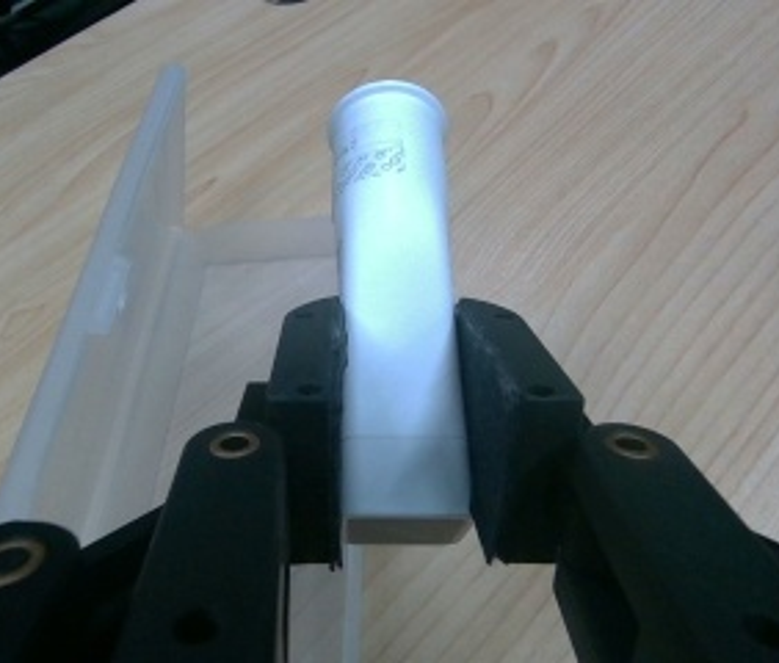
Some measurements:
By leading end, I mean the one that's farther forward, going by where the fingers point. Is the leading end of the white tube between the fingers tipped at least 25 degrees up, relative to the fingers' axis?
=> yes
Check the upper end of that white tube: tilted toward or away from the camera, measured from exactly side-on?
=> away
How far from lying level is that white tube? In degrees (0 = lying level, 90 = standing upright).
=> 7 degrees
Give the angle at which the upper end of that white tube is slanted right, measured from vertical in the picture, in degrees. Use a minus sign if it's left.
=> -4
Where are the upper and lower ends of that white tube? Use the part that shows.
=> 380,82 and 415,543
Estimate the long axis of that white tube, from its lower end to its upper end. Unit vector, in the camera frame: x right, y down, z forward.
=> x=-0.06, y=-0.89, z=0.45
